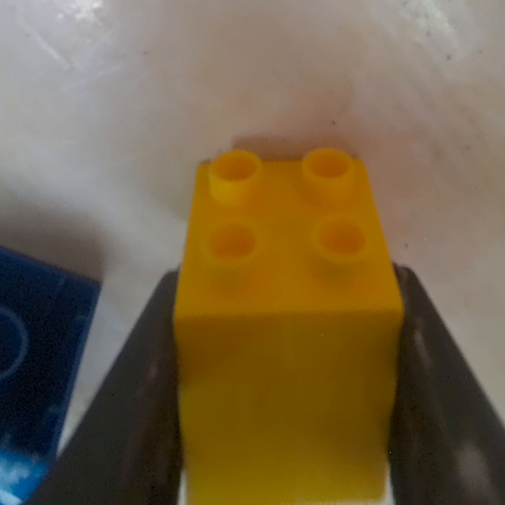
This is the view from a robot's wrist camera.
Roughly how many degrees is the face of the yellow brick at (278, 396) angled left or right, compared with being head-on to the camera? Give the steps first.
Normal (right, down, forward): [0.01, 0.61, -0.79]
Result: Right by 4°.
